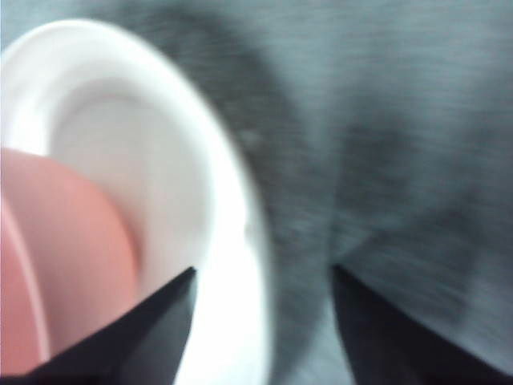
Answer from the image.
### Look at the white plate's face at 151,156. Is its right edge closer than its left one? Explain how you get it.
Normal (right, down, forward): x=-0.56, y=0.14, z=-0.82
Result: Yep

